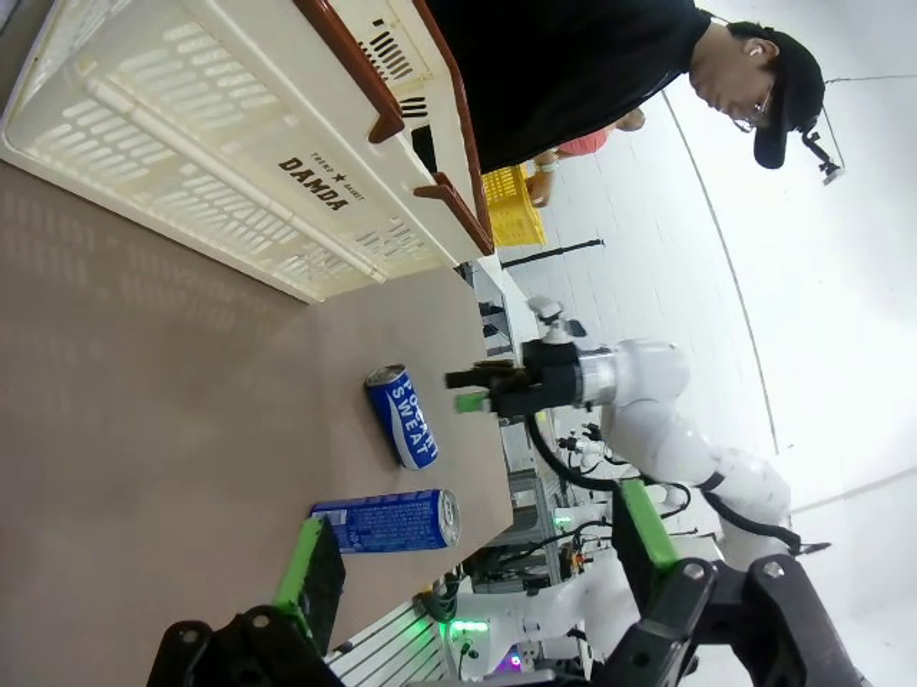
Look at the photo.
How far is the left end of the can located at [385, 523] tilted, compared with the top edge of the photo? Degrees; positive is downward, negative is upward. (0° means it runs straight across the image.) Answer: 2
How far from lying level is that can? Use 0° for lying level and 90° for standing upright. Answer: 87°
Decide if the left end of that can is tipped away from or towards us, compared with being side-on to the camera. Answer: away from us
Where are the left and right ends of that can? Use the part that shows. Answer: [312, 525] and [459, 519]
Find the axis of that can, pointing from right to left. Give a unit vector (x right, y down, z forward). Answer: (-0.95, 0.16, 0.25)
